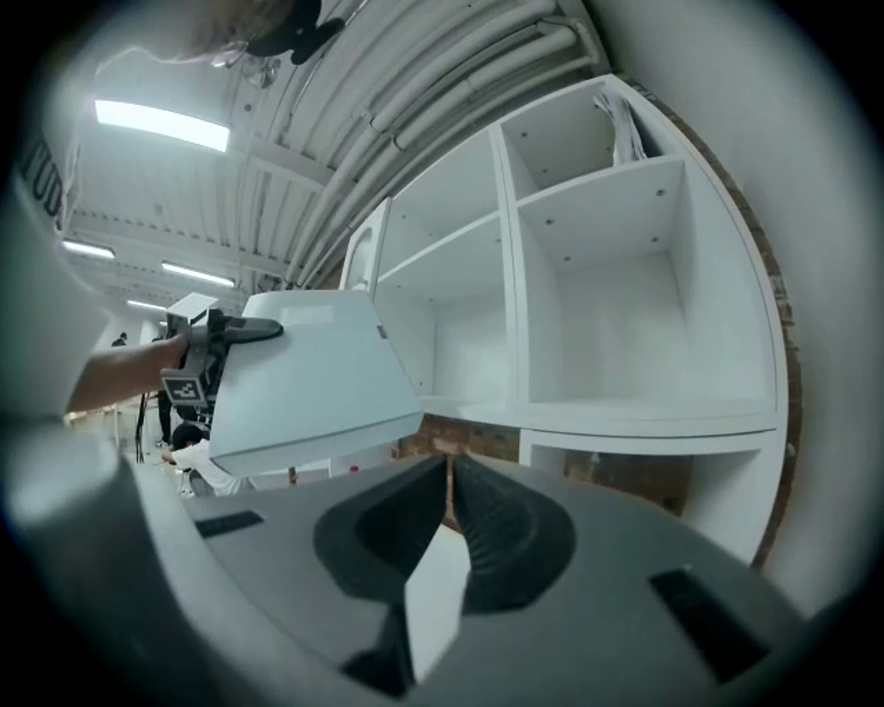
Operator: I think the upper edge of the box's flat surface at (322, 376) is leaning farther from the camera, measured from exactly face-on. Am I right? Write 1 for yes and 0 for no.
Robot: 1
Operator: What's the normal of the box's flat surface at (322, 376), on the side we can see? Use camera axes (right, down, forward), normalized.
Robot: [0.31, -0.72, -0.62]
